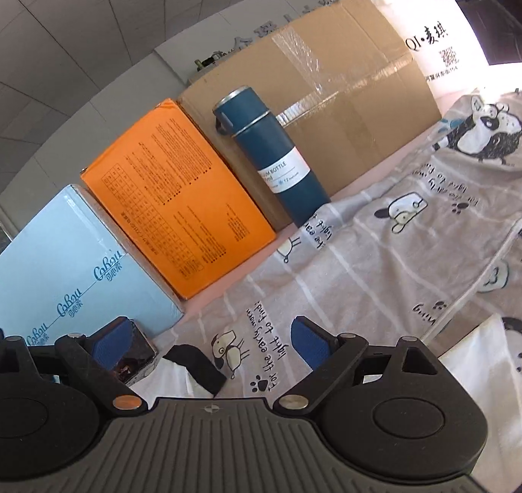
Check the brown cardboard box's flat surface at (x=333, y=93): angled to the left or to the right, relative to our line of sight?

Right.

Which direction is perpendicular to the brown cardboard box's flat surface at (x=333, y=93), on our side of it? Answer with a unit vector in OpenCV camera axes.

x=0.11, y=0.37, z=-0.92

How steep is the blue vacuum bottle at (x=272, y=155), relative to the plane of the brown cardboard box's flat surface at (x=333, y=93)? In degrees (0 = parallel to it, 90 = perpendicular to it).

1°.

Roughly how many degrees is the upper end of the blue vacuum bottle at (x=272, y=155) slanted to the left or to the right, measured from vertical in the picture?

Left by 37°.

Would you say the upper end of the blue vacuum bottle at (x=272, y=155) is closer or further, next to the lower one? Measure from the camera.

Closer.

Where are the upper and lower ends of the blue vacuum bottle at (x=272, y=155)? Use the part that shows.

(x=225, y=96) and (x=315, y=216)

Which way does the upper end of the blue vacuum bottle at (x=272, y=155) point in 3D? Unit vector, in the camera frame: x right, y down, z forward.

x=-0.58, y=-0.73, z=-0.36

